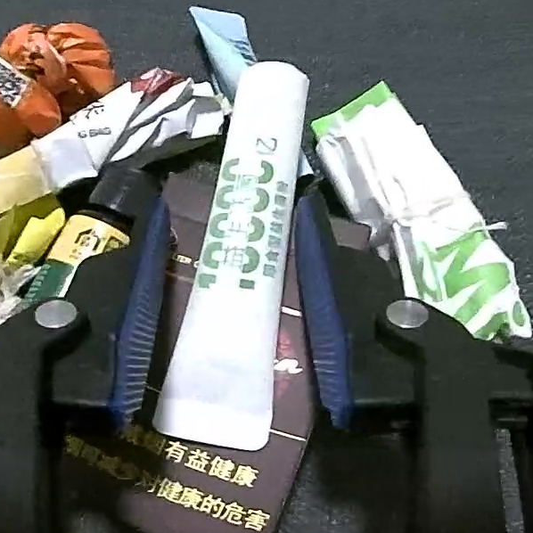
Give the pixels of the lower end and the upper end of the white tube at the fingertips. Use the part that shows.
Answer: x=210, y=445 and x=275, y=61
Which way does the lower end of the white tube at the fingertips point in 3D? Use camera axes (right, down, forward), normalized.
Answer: x=-0.13, y=0.92, z=-0.38
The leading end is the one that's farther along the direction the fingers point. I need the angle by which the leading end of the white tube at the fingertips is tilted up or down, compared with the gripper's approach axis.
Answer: Up by 33 deg.
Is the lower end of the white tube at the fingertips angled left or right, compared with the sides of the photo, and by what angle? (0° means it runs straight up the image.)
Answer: Left by 10 deg.
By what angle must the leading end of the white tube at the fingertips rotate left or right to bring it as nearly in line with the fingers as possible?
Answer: Turn it left by 11 deg.
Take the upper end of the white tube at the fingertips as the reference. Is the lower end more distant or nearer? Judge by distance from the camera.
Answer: Nearer.
